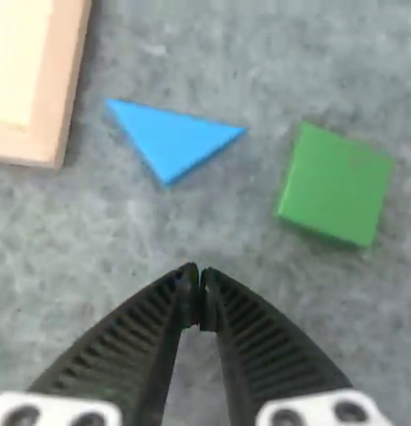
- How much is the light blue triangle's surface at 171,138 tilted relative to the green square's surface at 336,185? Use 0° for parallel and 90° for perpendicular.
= 1 degree
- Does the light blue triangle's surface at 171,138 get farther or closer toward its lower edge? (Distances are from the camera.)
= Closer
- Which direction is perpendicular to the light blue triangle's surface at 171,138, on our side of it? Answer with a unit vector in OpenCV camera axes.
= (0.13, -0.15, -0.98)
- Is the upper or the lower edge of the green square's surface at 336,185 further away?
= Upper
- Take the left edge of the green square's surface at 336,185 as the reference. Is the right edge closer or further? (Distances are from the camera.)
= Further
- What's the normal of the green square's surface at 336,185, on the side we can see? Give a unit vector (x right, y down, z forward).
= (0.12, -0.13, -0.98)
